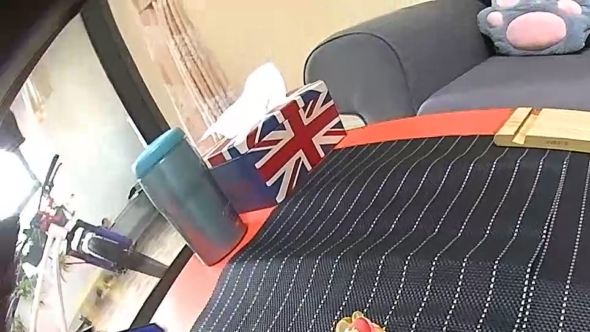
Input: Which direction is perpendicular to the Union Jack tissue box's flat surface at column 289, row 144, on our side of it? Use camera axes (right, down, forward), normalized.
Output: (0.69, -0.13, -0.71)
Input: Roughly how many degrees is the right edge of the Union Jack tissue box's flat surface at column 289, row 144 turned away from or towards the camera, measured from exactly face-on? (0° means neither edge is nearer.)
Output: 44° away
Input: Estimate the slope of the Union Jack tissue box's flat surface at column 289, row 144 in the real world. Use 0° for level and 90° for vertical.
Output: 90°
